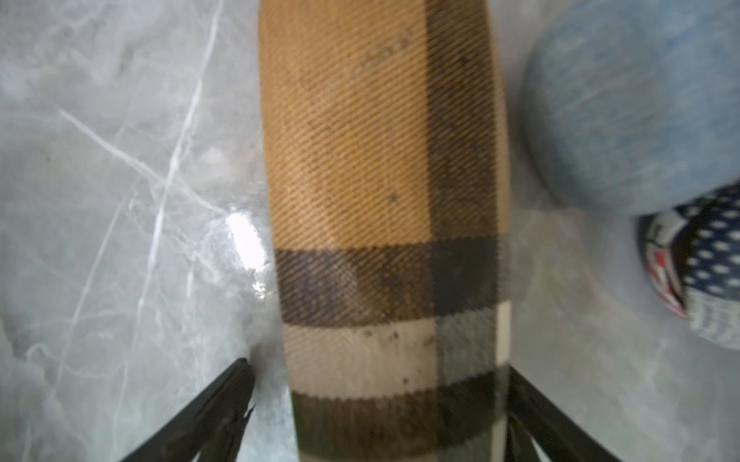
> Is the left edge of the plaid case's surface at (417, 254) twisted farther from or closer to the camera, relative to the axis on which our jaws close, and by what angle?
Closer by 10°
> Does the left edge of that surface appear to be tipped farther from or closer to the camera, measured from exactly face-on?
Closer
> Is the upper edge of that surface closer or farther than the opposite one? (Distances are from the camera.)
Closer
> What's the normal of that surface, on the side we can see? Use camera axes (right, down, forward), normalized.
[0.18, 0.08, -0.98]
